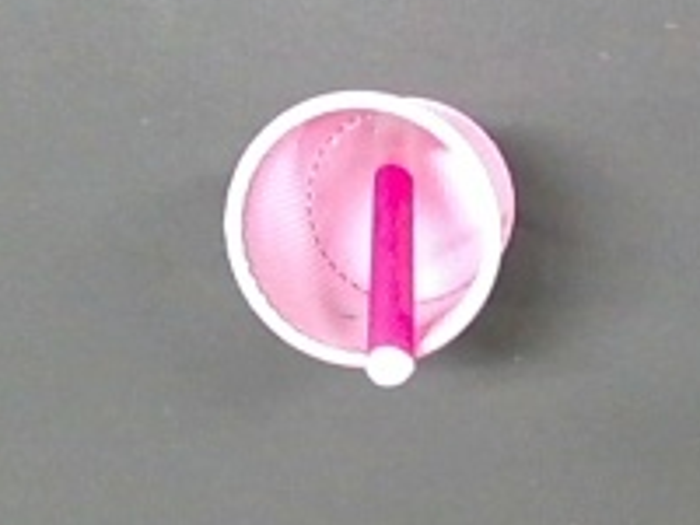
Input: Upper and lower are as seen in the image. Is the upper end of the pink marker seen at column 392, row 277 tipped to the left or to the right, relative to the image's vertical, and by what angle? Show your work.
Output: Ends: upper column 393, row 165; lower column 391, row 386
Result: 0 degrees
